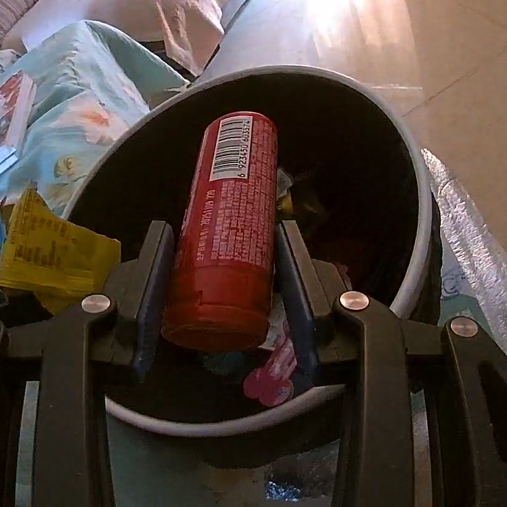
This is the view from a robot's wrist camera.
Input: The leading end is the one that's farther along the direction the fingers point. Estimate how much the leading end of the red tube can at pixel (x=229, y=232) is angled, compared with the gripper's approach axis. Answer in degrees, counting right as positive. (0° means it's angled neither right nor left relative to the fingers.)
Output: 8
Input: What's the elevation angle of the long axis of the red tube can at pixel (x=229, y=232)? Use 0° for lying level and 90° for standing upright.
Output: 4°.
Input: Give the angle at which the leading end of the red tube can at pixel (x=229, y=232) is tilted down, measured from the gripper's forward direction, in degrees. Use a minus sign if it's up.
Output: -28
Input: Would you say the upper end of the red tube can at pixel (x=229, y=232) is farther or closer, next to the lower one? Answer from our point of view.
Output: Farther.
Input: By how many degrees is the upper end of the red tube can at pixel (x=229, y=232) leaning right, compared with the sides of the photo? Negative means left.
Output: 8
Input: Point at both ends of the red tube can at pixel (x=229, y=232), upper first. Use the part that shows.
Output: (x=244, y=110) and (x=212, y=352)
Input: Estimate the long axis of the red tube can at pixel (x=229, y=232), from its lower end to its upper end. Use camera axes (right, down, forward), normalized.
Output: [0.07, -0.87, 0.49]
